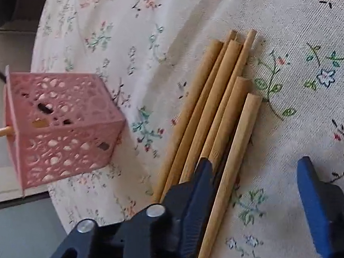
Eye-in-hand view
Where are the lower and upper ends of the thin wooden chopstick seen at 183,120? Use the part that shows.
154,202 and 217,39
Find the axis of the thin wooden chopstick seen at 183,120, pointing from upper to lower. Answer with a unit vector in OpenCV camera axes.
[-0.31, 0.84, 0.45]
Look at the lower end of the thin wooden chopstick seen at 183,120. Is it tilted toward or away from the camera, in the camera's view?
Away
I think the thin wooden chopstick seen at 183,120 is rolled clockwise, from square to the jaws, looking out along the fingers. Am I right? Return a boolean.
True
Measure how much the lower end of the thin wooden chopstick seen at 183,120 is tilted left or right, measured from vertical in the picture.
Left by 21 degrees
